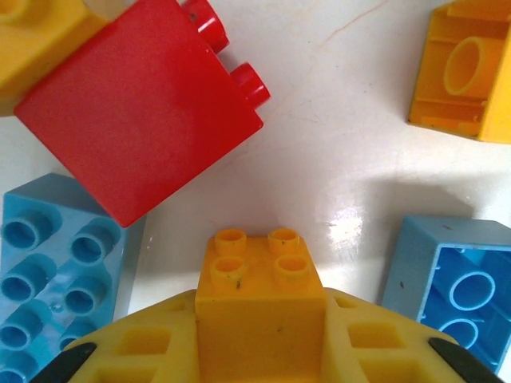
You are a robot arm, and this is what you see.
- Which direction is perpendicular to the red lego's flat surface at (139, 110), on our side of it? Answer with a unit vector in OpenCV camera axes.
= x=0.05, y=0.34, z=-0.94
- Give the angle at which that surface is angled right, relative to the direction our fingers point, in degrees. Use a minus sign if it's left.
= 3
